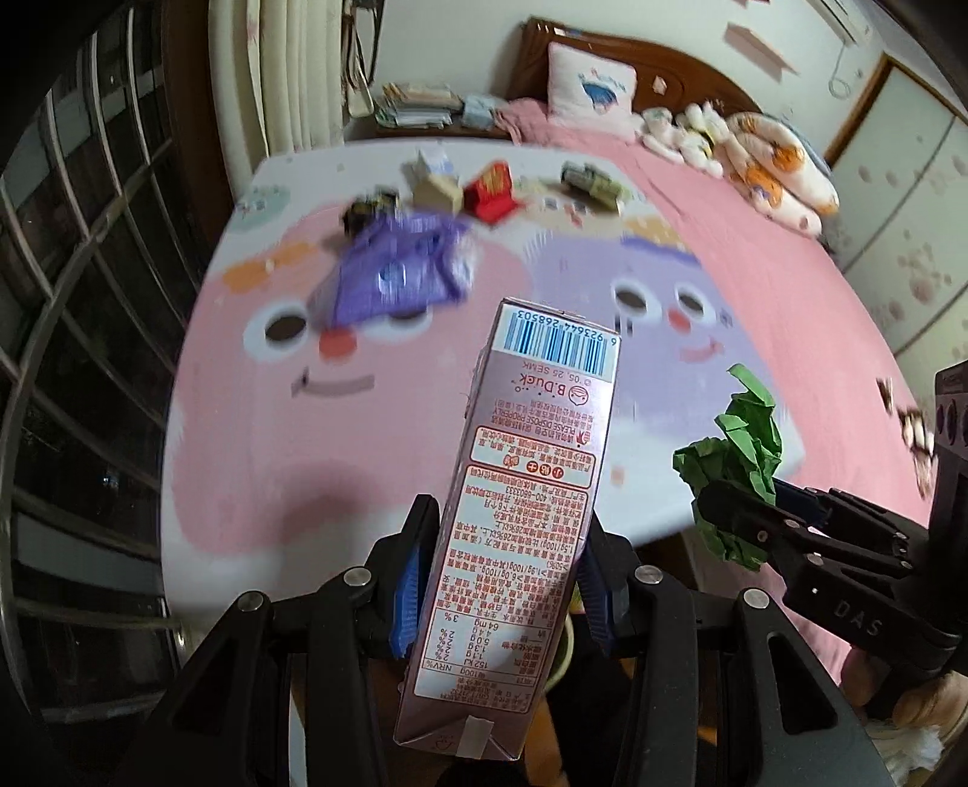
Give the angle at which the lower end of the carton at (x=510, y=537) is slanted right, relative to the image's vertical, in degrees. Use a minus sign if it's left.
-12

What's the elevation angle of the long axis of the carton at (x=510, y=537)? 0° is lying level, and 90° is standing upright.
13°.

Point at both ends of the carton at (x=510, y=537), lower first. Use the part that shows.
(x=457, y=761) and (x=552, y=305)

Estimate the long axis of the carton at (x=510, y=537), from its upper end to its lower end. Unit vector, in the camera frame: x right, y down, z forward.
[-0.21, 0.92, -0.32]

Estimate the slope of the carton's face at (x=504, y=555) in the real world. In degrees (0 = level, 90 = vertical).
13°.

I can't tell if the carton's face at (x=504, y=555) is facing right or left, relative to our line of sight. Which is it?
Right.

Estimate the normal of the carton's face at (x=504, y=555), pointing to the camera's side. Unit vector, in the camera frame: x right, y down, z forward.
[0.09, -0.31, -0.95]

